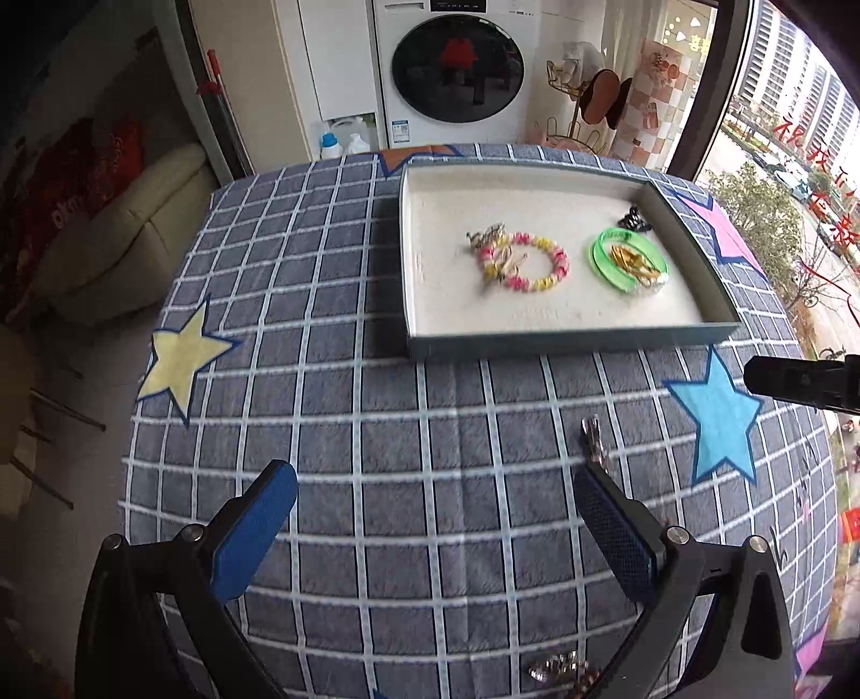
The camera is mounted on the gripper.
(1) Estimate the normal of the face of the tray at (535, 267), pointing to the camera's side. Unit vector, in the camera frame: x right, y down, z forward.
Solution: [-0.04, -0.49, -0.87]
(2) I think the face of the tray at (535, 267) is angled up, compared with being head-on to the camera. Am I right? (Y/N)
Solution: Y
